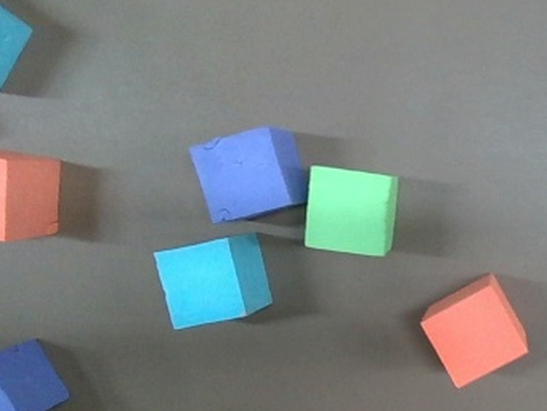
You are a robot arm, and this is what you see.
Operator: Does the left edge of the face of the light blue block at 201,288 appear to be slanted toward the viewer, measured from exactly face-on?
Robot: no
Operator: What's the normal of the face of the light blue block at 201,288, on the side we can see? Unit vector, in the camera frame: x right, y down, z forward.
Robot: (-0.33, 0.04, -0.94)
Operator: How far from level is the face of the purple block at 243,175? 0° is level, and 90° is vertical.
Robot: 0 degrees
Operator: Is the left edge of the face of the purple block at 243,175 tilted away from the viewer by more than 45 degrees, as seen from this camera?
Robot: no
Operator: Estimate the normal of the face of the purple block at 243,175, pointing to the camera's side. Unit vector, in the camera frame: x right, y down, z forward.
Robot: (-0.34, 0.05, -0.94)
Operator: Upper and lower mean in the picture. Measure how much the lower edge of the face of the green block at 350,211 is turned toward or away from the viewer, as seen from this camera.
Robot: away by 3 degrees
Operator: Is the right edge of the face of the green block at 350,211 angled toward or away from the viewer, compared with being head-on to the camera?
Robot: toward
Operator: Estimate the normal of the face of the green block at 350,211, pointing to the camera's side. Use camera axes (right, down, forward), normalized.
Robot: (-0.31, 0.05, -0.95)
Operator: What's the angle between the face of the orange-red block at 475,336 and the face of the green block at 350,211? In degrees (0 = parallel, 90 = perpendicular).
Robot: 2 degrees
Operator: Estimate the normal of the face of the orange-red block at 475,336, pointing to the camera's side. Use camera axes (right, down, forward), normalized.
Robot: (-0.35, 0.05, -0.94)
